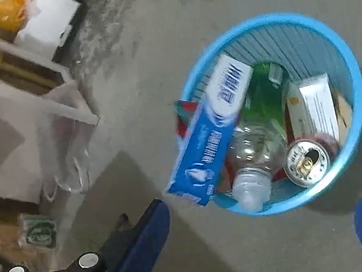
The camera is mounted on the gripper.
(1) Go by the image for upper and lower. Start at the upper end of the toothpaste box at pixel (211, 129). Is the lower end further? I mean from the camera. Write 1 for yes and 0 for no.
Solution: 0
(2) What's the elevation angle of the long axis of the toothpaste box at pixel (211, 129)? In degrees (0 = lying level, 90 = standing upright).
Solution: 24 deg
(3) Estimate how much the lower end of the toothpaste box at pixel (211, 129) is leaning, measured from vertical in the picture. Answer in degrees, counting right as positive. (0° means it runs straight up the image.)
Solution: -19
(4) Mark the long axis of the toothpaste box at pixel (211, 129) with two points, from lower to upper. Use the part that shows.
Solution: (188, 200) and (236, 58)
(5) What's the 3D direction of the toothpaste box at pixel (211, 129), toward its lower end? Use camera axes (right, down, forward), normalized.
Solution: (-0.32, 0.81, -0.49)
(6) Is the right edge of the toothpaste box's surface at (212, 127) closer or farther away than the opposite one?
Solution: farther away
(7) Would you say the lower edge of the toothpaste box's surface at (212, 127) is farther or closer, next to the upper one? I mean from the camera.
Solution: closer
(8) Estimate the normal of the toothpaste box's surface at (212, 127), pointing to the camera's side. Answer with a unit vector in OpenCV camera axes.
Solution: (0.18, -0.46, -0.87)
